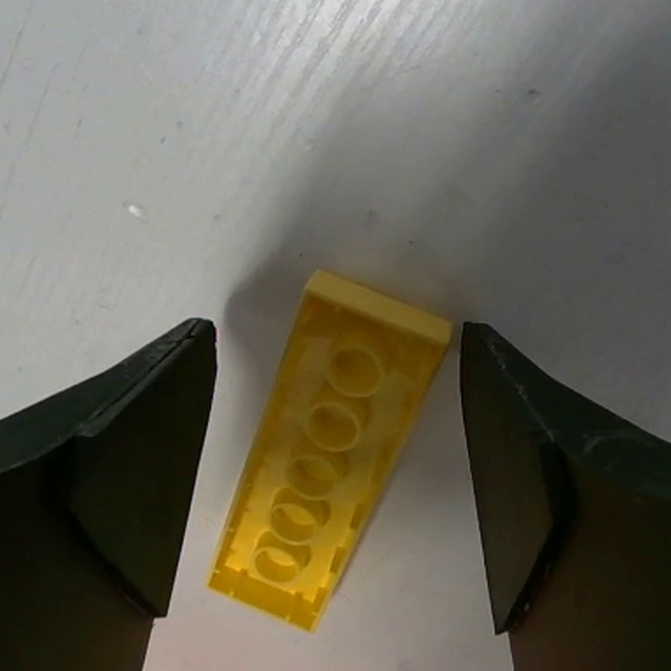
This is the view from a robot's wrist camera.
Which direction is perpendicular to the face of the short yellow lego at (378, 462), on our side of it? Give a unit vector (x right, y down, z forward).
(-0.22, 0.51, -0.83)
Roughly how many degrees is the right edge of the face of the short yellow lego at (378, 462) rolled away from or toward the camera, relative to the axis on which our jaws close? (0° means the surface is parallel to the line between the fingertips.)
11° toward the camera
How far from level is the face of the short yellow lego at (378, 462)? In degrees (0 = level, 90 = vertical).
2°
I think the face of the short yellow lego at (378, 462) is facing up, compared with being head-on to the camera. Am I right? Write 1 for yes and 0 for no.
0
